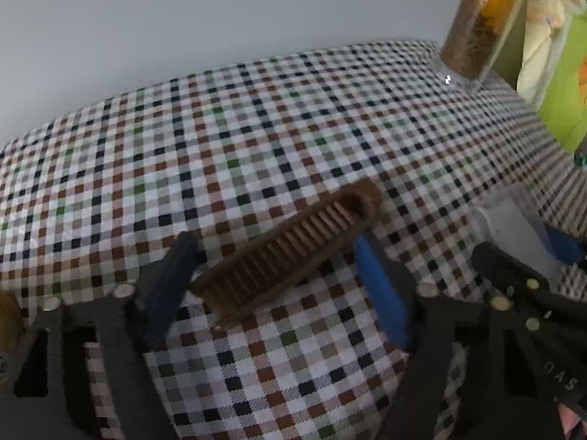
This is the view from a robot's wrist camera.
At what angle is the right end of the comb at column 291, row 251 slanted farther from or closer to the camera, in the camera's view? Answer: farther by 18°
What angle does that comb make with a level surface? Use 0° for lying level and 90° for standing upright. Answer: 1°
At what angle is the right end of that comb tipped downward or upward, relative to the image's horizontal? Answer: up by 35°
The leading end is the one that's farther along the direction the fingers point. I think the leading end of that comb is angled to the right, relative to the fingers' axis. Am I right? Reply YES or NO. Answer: YES
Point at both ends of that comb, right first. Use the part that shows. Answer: column 377, row 186 and column 202, row 309
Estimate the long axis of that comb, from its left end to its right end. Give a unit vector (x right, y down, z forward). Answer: x=0.78, y=-0.53, z=0.33
